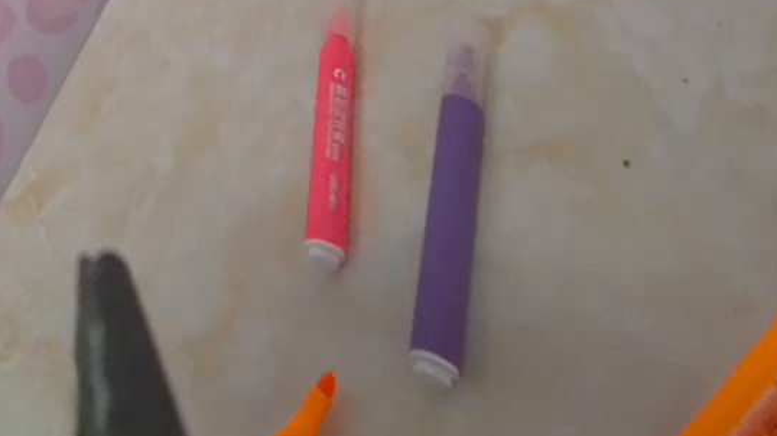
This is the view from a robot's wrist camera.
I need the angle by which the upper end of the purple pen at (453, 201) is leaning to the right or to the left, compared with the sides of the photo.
To the right by 6°.
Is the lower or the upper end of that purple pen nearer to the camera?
The lower end.
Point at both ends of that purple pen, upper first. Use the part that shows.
(471, 32) and (432, 384)
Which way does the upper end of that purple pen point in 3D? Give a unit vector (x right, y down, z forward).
x=0.21, y=-0.87, z=0.45
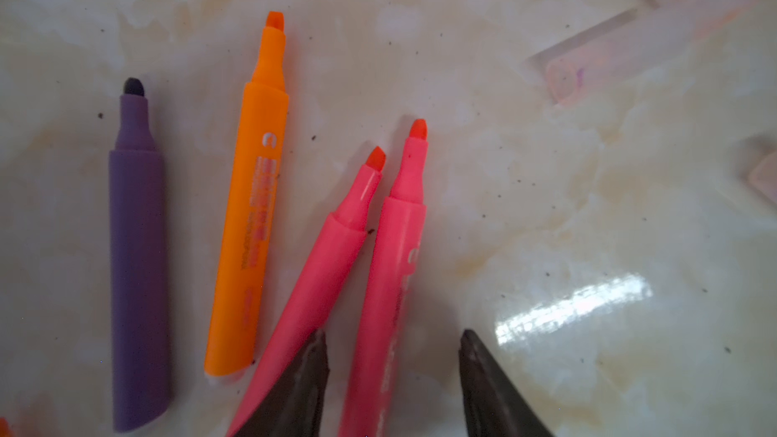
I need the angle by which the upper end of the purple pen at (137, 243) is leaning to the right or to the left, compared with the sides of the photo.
To the left by 1°.
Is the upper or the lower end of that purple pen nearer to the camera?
The upper end.
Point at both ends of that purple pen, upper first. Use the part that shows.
(134, 78) and (142, 426)
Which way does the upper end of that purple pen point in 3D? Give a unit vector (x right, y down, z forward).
x=-0.02, y=-0.99, z=-0.11
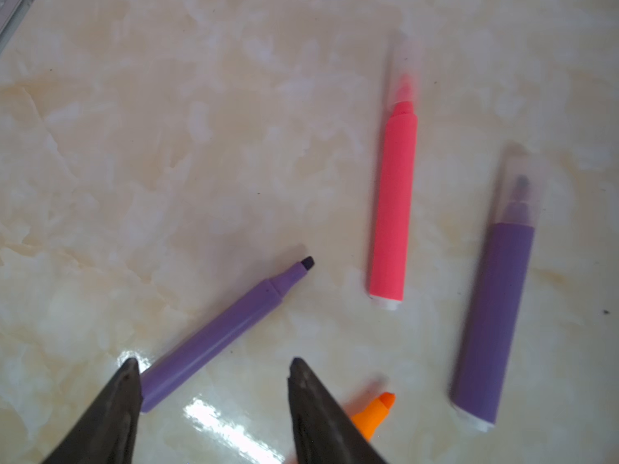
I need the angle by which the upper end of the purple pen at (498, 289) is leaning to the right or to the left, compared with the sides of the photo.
To the right by 12°.
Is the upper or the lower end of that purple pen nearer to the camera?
The lower end.
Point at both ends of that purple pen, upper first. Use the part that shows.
(528, 155) and (469, 423)
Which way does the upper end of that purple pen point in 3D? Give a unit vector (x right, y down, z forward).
x=0.29, y=-0.94, z=0.16
